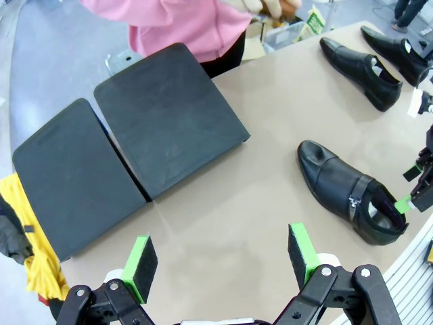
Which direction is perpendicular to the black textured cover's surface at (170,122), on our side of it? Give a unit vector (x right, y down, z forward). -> x=0.10, y=-0.18, z=-0.98
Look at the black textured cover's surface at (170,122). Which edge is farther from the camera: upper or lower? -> The upper edge
